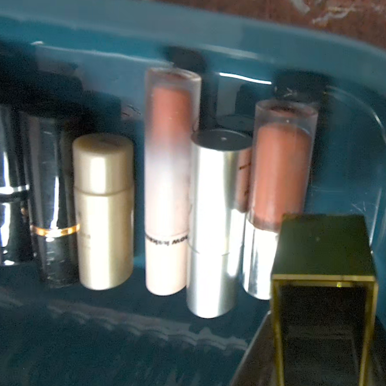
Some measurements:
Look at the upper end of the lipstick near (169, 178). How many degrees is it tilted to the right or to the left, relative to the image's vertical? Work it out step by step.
Ends: upper (172, 67); lower (165, 295)
Result: Right by 2 degrees.
